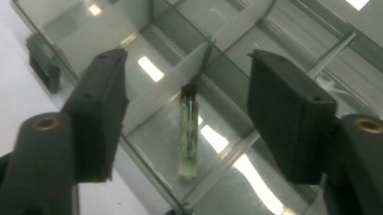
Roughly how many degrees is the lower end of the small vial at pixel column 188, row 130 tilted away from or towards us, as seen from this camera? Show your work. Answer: Ends: lower column 188, row 180; upper column 188, row 83
Axis, upper to lower (right, down, forward): (-0.01, 0.97, -0.23)
Result: Towards by 9°.
